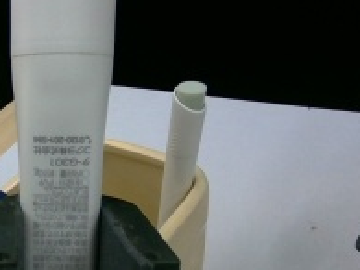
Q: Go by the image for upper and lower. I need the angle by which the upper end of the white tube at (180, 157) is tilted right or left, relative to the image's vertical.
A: Right by 11 deg
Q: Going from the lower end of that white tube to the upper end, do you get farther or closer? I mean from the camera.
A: Closer
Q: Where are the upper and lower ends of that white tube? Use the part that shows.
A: (194, 82) and (165, 227)
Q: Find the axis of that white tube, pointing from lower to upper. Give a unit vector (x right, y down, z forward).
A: [0.13, -0.83, -0.54]
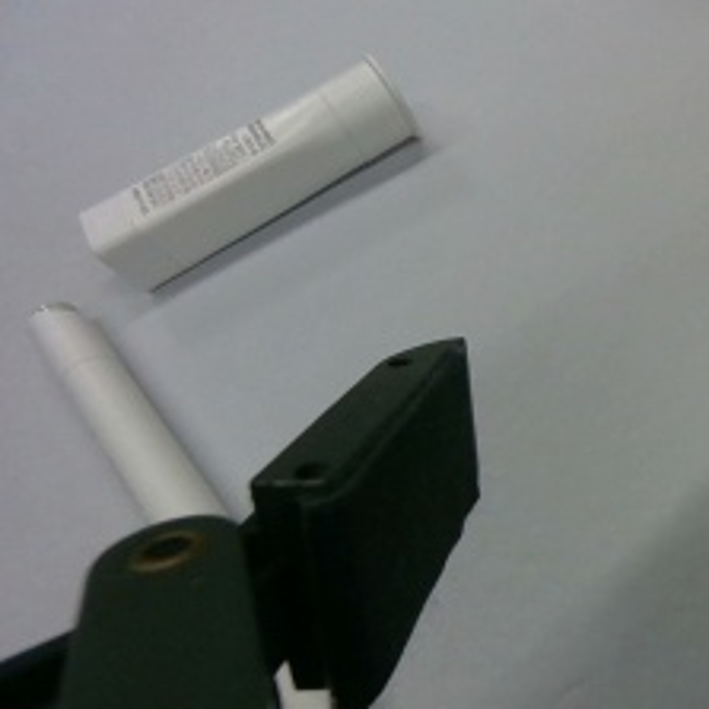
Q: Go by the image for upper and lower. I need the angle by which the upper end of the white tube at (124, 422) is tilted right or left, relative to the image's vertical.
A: Left by 35 deg
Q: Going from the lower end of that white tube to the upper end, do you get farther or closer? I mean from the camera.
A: Farther
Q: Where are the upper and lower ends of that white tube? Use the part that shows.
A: (45, 307) and (197, 529)
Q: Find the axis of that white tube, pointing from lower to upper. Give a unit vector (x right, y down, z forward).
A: [-0.51, -0.59, 0.63]
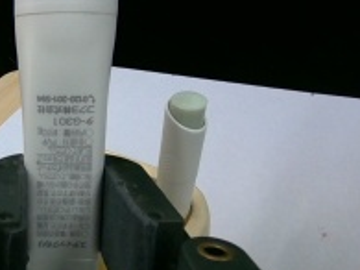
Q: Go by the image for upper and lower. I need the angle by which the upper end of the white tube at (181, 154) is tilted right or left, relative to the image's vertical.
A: Right by 6 deg
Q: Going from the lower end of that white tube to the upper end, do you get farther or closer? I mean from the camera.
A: Closer
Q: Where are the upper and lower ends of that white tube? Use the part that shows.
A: (188, 91) and (174, 215)
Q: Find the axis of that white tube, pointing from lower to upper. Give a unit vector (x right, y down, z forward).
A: [0.07, -0.84, -0.53]
